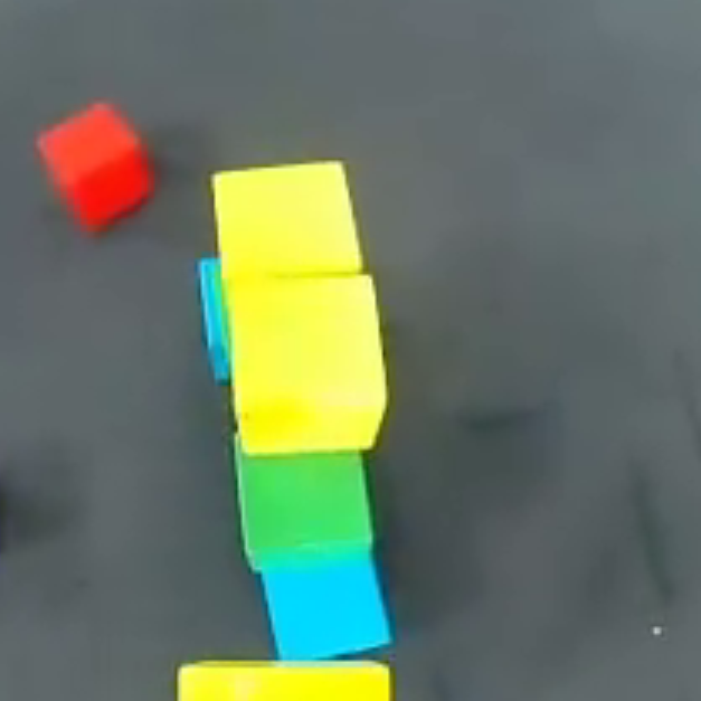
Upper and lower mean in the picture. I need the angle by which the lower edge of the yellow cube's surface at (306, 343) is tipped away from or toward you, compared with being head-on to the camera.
24° toward me.

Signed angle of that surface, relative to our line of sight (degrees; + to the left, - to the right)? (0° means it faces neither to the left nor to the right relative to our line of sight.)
-1

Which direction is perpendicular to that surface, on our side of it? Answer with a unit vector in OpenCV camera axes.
[0.07, -0.40, -0.91]

